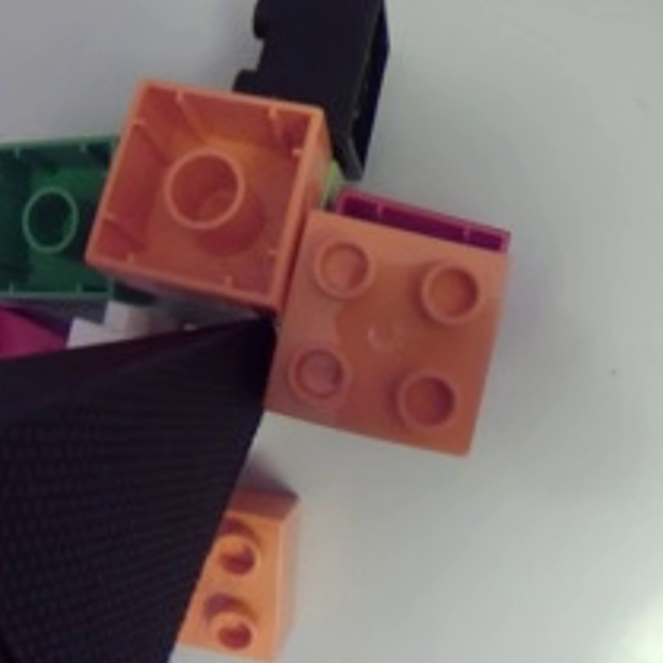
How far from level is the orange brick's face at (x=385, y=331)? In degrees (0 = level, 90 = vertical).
4°
